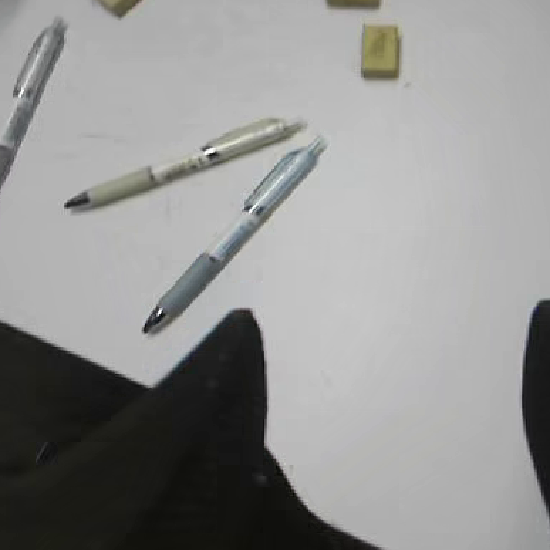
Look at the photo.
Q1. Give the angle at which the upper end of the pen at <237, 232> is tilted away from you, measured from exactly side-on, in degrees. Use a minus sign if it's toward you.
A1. 2

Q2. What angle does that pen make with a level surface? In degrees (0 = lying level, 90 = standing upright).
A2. 0°

